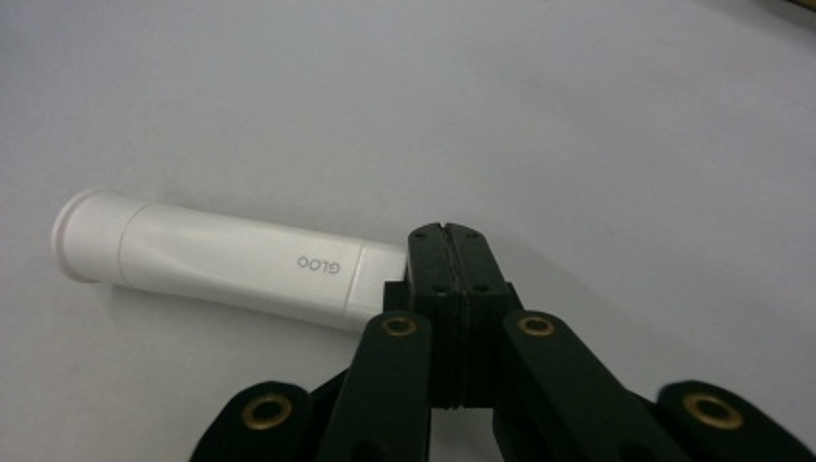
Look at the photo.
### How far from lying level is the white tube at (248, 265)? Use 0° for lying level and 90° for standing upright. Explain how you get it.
Ends: right (399, 295); left (54, 227)
Axis, left to right (right, down, forward): [0.98, 0.18, -0.06]
Up: [-0.08, -0.44, -0.89]
Result: 6 degrees

